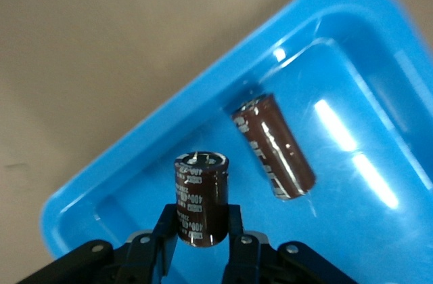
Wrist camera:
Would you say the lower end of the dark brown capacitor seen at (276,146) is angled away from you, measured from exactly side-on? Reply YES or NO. YES
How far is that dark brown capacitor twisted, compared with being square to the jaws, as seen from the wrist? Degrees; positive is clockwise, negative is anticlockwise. -27
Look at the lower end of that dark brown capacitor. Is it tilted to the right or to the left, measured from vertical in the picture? right
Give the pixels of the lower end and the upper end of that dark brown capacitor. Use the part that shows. (301,195) and (252,99)
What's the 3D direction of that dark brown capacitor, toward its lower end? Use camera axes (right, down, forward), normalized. [0.48, 0.86, 0.17]
